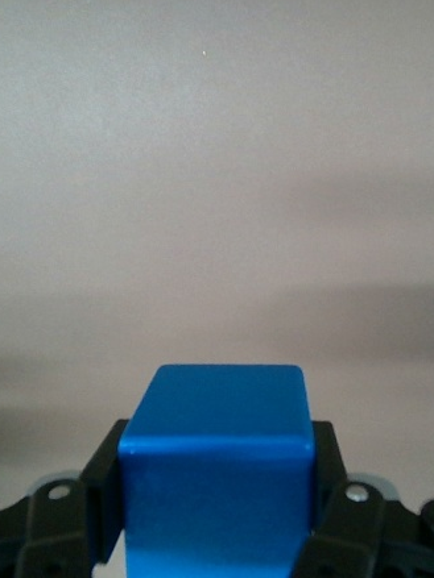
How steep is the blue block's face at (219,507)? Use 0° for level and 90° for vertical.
7°

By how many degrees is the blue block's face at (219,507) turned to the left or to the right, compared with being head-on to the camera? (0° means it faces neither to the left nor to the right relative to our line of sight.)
to the left by 5°

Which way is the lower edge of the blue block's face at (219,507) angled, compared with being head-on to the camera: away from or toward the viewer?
away from the viewer

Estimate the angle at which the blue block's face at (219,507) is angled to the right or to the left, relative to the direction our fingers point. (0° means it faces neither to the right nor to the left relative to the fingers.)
0°

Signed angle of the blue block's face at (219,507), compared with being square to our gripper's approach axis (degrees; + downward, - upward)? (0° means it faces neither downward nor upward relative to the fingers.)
3

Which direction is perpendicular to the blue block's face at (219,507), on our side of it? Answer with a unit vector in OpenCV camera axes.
x=-0.08, y=0.21, z=-0.97

